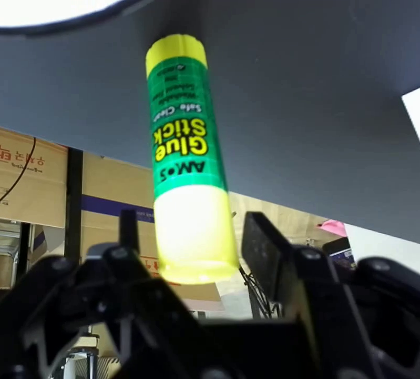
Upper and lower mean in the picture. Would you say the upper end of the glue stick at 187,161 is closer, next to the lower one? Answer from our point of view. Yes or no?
no
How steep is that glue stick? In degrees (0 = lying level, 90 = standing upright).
86°
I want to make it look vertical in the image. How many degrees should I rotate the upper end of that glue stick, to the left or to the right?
turn it to the right by 7°
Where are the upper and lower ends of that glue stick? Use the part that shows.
172,34 and 202,283
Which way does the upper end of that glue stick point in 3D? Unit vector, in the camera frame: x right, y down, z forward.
(-0.13, -0.92, 0.37)
